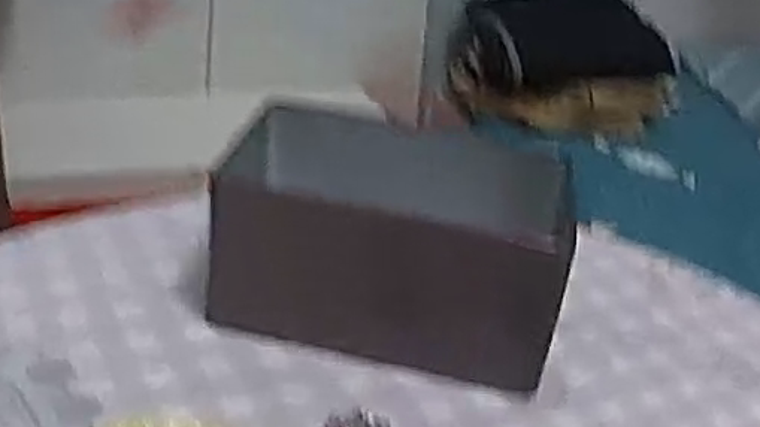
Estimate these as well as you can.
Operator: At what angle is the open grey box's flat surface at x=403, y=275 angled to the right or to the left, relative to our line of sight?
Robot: 10° left
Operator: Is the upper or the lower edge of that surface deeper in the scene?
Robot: lower
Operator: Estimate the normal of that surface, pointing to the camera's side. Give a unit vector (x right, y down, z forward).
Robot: (-0.17, 0.42, -0.89)
